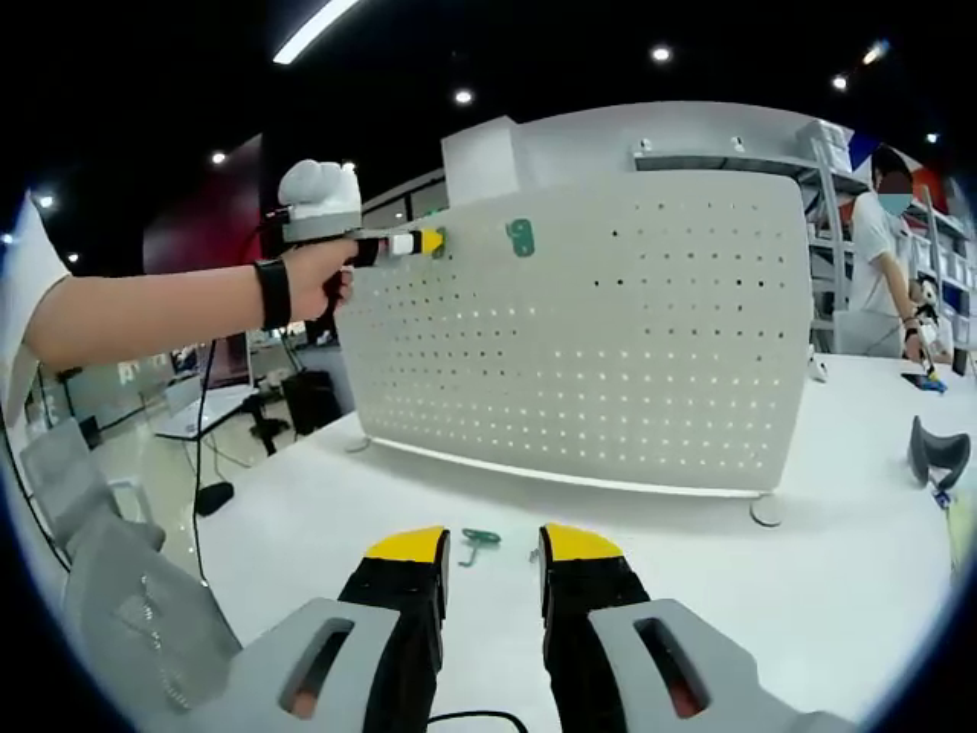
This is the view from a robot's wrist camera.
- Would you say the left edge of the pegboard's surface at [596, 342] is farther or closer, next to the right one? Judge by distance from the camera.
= Farther
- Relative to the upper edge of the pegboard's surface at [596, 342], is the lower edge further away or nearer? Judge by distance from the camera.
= Further away
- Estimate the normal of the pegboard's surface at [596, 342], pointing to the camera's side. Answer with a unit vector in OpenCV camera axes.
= [-0.49, 0.29, -0.82]
